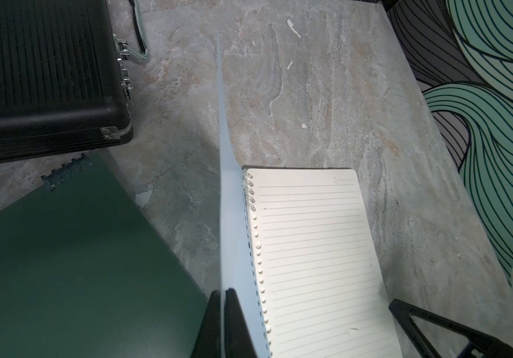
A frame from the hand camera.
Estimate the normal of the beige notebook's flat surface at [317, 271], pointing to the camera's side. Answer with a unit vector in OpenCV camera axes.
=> (0.40, -0.27, -0.88)
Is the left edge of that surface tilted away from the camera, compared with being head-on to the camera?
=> No.
